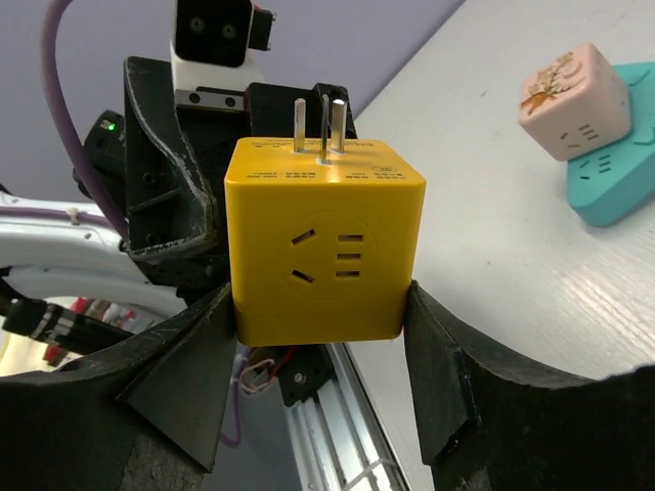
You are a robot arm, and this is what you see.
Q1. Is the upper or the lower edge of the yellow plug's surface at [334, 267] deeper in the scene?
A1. Lower

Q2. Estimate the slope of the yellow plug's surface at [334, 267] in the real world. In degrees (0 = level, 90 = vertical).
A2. 80°

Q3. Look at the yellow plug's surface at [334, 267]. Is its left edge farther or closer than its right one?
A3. Closer

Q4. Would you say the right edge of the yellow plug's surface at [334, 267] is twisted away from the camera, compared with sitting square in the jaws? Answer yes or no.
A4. Yes

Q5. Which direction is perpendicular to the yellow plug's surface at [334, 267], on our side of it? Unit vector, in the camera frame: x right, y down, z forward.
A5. [0.12, 0.47, -0.87]

